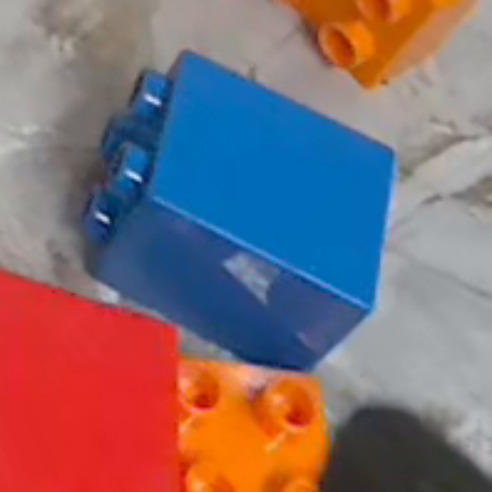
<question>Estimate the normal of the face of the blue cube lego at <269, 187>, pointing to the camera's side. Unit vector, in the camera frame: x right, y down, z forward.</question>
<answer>(0.38, -0.43, -0.82)</answer>
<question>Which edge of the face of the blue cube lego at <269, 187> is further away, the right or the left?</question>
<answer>the right edge</answer>
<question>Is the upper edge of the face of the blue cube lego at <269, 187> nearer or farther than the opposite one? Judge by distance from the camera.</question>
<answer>farther</answer>
